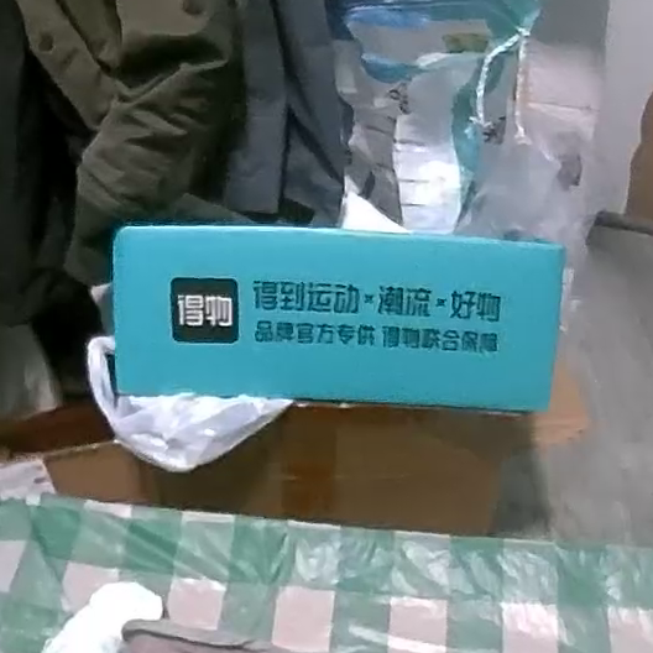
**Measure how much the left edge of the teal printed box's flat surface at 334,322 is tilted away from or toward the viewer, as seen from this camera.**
0 deg

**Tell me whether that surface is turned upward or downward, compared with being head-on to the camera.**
Downward

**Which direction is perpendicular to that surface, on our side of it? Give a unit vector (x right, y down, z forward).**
[0.00, 0.24, -0.97]

